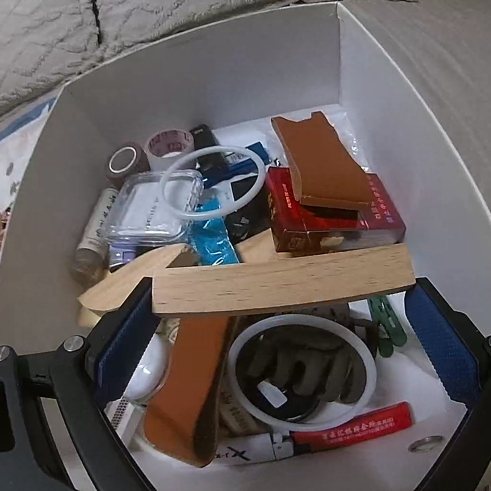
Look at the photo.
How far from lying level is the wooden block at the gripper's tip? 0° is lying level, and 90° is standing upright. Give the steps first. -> Ends: right 412,262; left 152,295
Axis, left to right (right, down, forward): x=0.99, y=-0.11, z=-0.07
Up: x=-0.27, y=-0.38, z=-0.88
Result: 9°
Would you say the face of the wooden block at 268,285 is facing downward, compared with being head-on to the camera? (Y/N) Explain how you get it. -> Normal (right, down, forward): x=-0.11, y=-0.40, z=-0.91
Result: N
